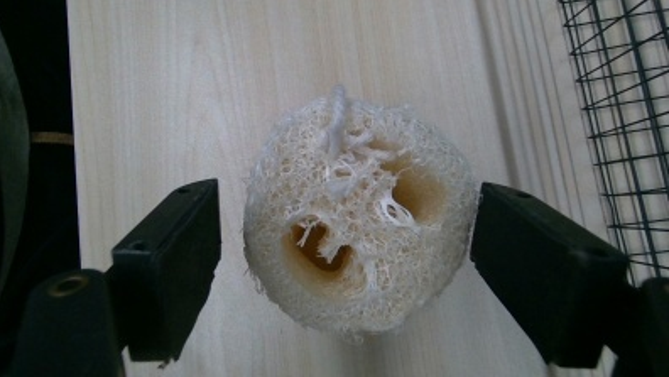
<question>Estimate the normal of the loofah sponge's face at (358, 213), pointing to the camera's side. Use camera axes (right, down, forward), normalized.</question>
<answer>[0.07, 0.09, -0.99]</answer>
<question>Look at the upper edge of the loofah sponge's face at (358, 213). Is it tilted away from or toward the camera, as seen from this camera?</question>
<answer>Toward the camera.</answer>
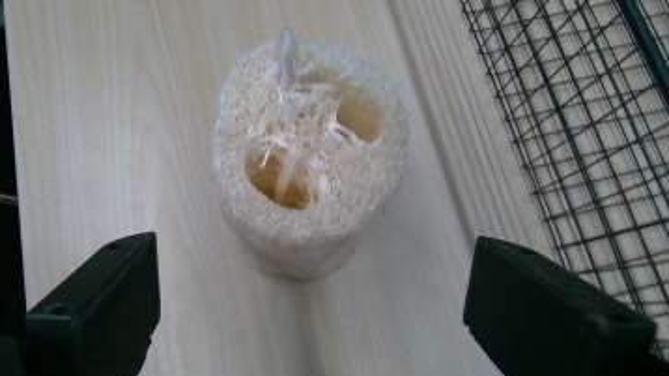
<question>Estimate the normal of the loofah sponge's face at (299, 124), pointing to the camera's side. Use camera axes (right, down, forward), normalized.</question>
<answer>[0.15, -0.14, -0.98]</answer>
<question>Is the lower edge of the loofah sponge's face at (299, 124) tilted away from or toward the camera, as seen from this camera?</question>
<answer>Toward the camera.</answer>
